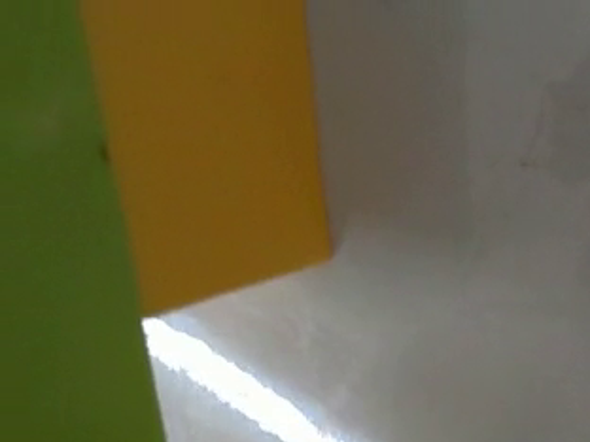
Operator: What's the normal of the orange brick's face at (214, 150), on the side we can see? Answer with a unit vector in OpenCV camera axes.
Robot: (0.88, -0.02, -0.47)
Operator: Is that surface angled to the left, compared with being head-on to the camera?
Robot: no
